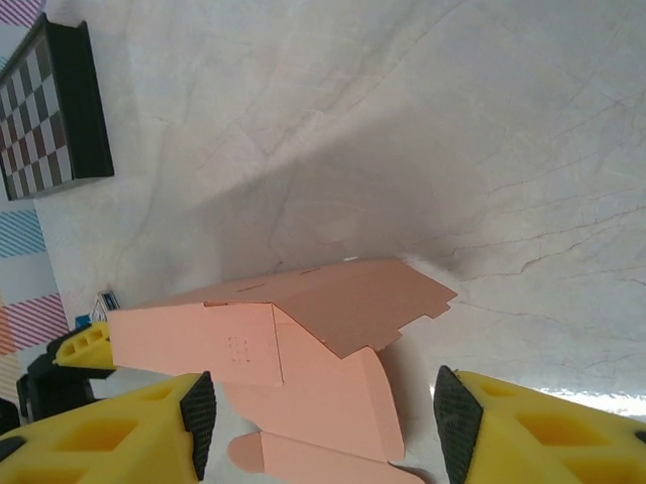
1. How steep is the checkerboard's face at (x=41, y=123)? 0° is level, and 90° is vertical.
0°
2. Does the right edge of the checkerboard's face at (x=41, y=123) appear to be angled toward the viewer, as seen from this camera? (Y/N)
Y
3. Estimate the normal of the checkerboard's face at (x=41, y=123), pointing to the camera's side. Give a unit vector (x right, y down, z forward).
[-0.65, 0.18, -0.74]
